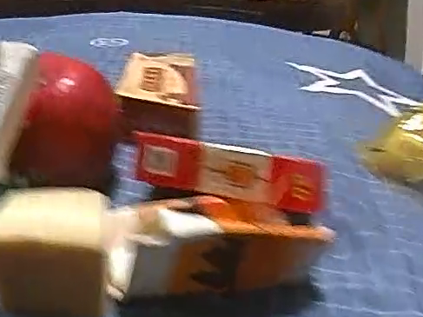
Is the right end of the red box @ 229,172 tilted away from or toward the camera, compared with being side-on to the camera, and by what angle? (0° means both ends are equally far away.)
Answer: toward by 2°
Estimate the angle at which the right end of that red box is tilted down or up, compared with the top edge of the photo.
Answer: down by 10°
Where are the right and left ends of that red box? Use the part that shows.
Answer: 325,192 and 130,158
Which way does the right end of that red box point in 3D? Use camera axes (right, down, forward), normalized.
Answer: x=0.99, y=0.12, z=-0.07
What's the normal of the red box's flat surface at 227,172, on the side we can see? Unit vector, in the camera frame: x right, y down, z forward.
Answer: x=-0.07, y=-0.06, z=-1.00
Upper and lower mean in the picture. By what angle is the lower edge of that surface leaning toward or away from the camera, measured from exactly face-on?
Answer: toward by 2°
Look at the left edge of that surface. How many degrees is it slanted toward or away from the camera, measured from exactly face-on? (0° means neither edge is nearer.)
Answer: away by 2°
